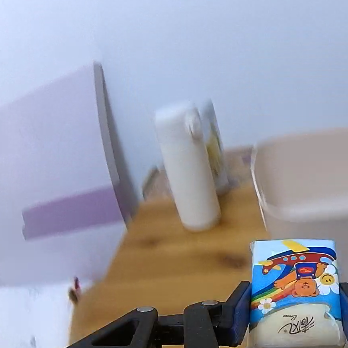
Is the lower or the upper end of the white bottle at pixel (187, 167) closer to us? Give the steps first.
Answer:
Ends: upper (171, 105); lower (206, 229)
Axis, lower to upper (right, down, forward): x=-0.28, y=-0.87, z=-0.40
Result: upper
